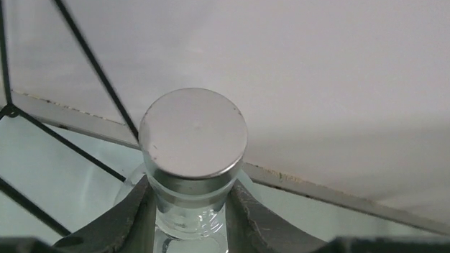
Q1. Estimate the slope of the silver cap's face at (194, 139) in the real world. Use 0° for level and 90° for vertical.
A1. 26°

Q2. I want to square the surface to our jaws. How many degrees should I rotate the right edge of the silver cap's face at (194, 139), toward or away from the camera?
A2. Turn it 3° toward the camera

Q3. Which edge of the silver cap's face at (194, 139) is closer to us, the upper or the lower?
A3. Lower

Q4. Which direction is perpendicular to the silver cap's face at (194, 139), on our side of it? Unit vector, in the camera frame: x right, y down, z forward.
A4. [0.12, -0.51, -0.85]

